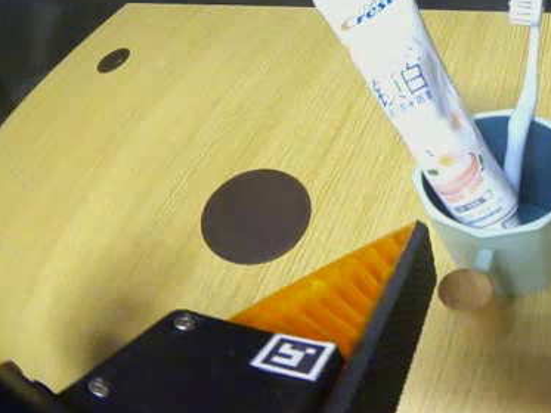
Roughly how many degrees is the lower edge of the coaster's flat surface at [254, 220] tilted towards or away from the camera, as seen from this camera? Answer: towards by 30 deg
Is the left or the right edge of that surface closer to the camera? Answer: right
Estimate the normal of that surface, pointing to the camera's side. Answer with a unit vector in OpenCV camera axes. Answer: (-0.43, -0.47, -0.77)
